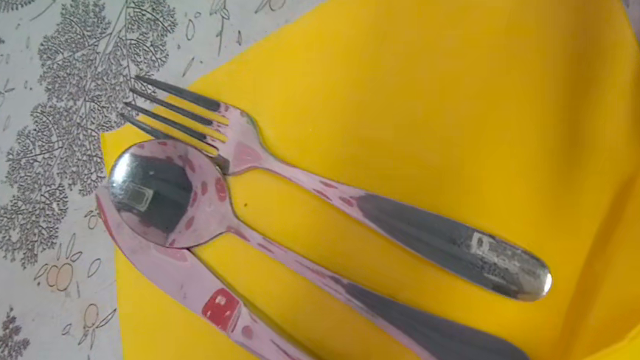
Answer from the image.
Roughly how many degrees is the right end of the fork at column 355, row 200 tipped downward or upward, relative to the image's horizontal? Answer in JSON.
{"direction": "down", "degrees": 26}
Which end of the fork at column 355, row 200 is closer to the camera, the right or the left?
the right end
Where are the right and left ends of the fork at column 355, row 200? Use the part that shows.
column 546, row 295 and column 128, row 88
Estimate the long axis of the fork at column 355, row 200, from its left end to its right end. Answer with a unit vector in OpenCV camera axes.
x=0.69, y=0.33, z=-0.64
